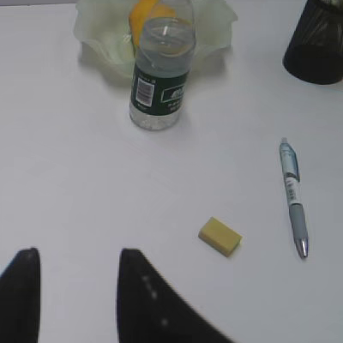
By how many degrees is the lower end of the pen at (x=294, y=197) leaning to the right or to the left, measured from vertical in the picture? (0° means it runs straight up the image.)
9° to the right.
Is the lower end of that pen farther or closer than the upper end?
Closer.
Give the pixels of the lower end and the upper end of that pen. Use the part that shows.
(x=303, y=258) and (x=285, y=138)
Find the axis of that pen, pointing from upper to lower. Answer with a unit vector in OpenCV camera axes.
x=-0.06, y=0.75, z=-0.66
